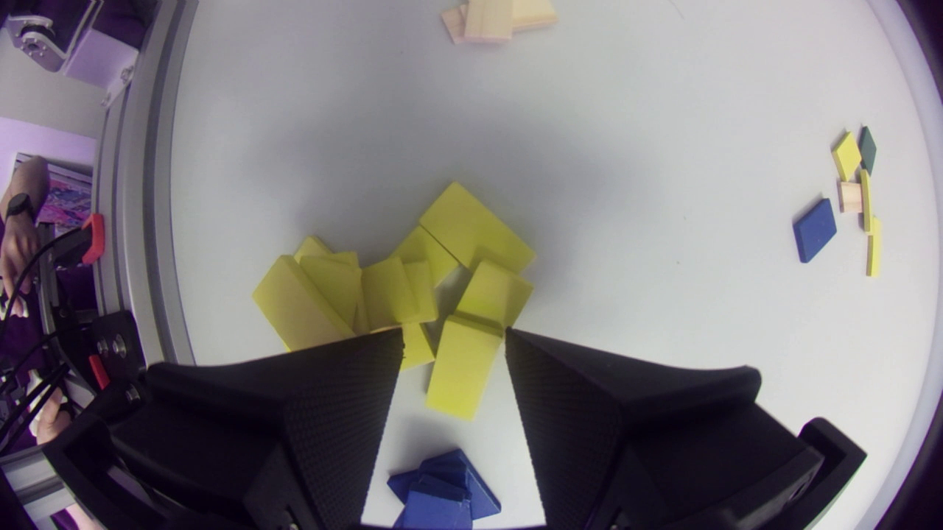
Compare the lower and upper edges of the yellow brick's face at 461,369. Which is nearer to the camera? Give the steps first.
Normal (right, down, forward): [-0.08, 0.11, -0.99]
Result: Upper.
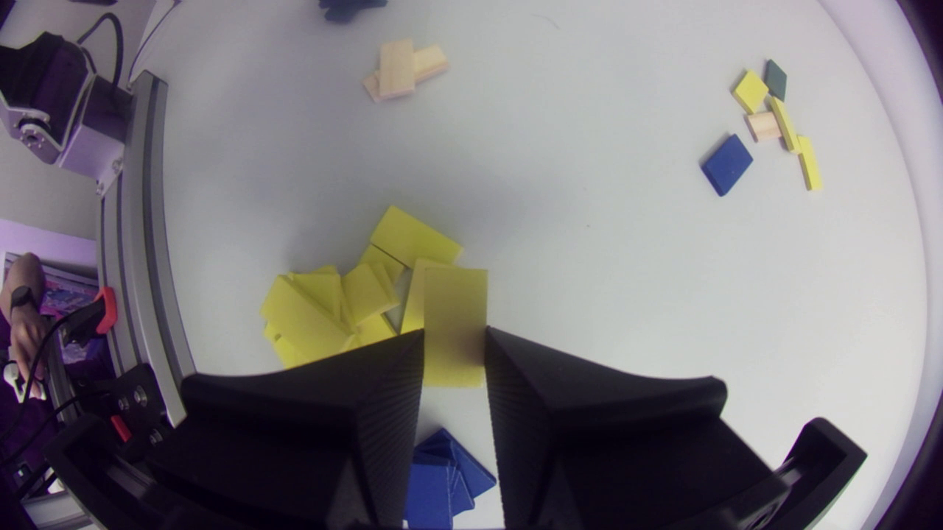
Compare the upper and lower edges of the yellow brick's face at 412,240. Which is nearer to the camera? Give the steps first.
Normal (right, down, forward): [-0.05, -0.08, -1.00]
Result: Lower.
